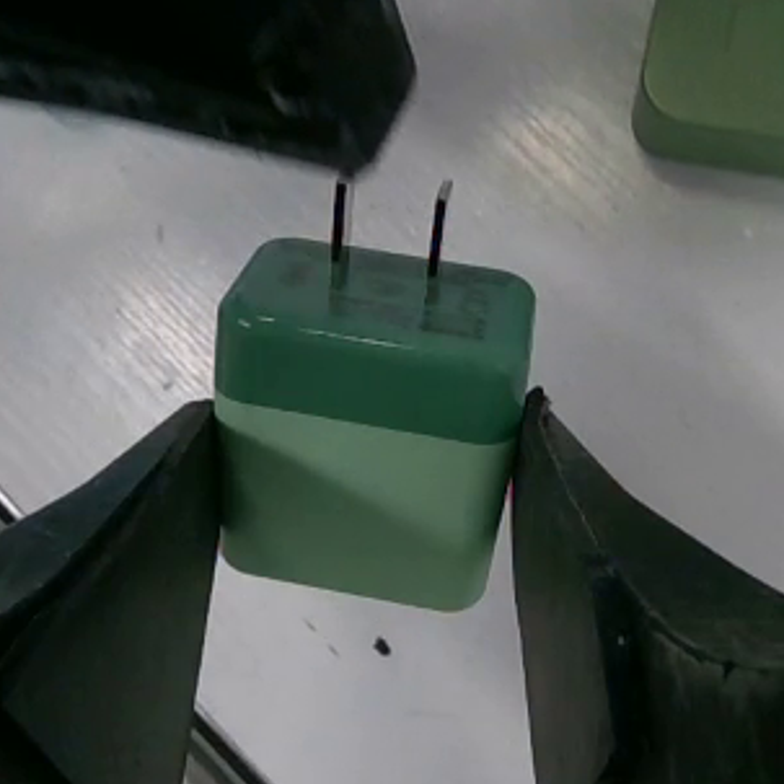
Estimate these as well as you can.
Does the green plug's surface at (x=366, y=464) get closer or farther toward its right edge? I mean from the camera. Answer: Closer
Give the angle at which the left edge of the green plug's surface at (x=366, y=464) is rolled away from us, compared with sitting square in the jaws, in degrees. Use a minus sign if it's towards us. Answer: 8
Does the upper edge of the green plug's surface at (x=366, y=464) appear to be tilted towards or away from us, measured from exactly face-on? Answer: Towards us
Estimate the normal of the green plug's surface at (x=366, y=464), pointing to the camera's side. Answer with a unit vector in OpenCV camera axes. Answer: [-0.15, 0.54, -0.83]
